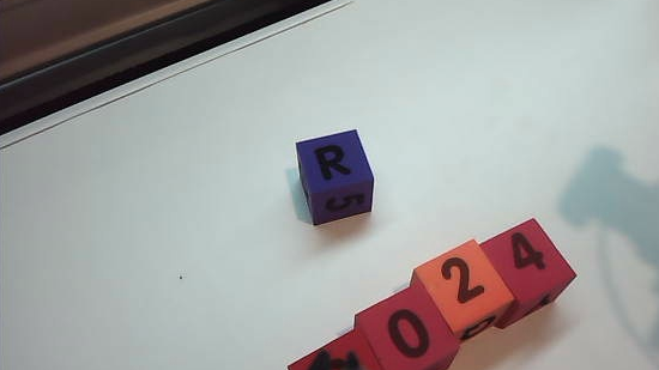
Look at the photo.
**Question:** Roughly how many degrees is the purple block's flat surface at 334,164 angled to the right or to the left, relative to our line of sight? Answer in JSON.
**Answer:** {"direction": "left", "degrees": 1}

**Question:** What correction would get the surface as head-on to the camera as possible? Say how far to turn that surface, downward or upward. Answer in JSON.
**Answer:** {"turn": "down", "degrees": 33}

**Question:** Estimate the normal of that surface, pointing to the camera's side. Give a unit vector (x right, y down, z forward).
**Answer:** (-0.03, -0.51, -0.86)

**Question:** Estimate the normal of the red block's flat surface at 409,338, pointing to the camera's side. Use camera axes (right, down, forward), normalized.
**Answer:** (-0.02, -0.52, -0.85)

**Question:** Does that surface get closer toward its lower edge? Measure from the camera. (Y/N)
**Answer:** Y

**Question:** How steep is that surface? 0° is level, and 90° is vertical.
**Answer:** 0 deg

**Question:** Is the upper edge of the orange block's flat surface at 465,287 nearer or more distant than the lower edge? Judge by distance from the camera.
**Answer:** more distant

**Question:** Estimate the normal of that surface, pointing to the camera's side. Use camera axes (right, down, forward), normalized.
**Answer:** (-0.02, -0.52, -0.85)

